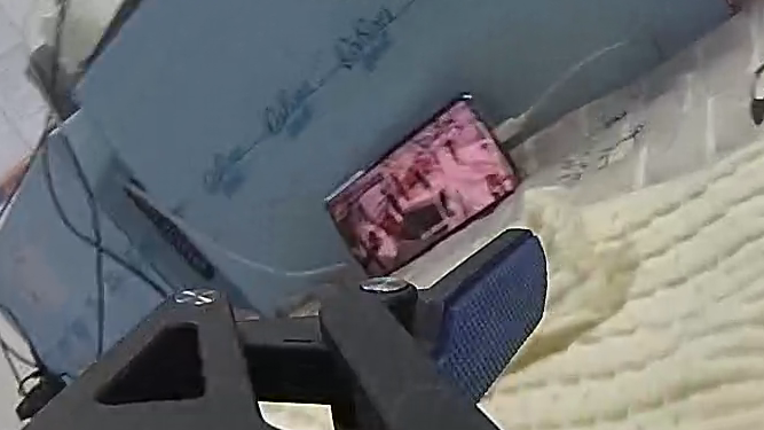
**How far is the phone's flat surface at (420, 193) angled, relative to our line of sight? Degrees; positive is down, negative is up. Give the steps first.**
Normal (right, down, forward): x=-0.58, y=0.25, z=-0.77
Result: 16

